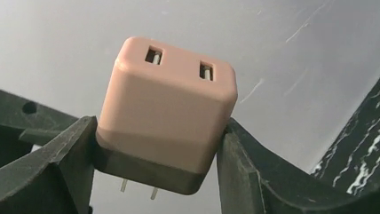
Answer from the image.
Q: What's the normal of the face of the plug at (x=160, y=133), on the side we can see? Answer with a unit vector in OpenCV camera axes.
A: [0.00, 0.48, -0.88]
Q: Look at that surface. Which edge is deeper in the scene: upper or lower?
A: The lower edge
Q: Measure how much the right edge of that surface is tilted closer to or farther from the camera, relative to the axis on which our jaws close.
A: Closer to the camera by 3 deg
